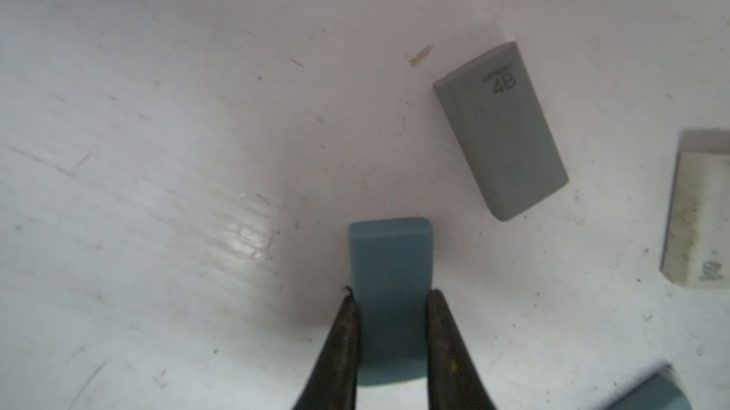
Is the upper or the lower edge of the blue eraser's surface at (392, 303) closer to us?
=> upper
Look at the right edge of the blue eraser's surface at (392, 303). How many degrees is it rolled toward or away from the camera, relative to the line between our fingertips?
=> 6° away
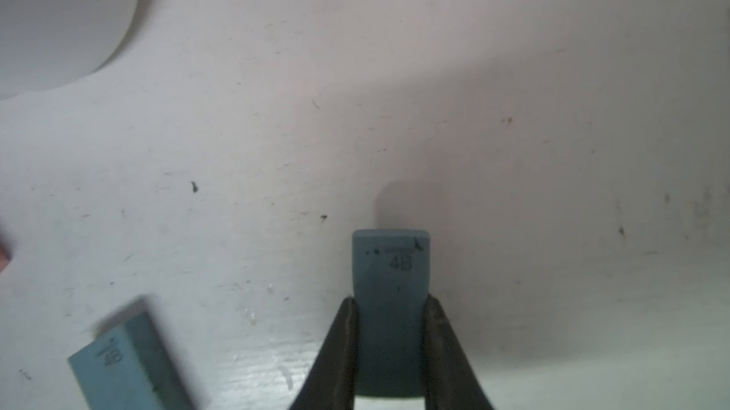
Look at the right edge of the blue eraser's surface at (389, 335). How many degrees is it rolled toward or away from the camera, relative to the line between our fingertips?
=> 3° toward
